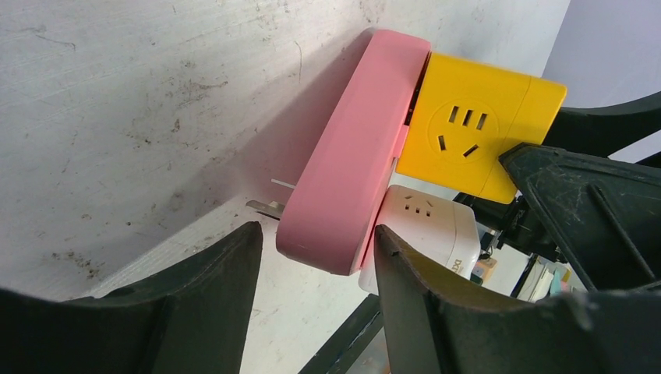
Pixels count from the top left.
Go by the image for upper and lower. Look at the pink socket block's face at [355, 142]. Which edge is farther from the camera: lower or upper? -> The upper edge
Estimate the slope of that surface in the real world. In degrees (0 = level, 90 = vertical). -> 76°
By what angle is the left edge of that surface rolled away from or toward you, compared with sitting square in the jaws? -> 1° away from me
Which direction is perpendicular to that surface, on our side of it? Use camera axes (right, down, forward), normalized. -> [-0.02, -0.48, -0.88]
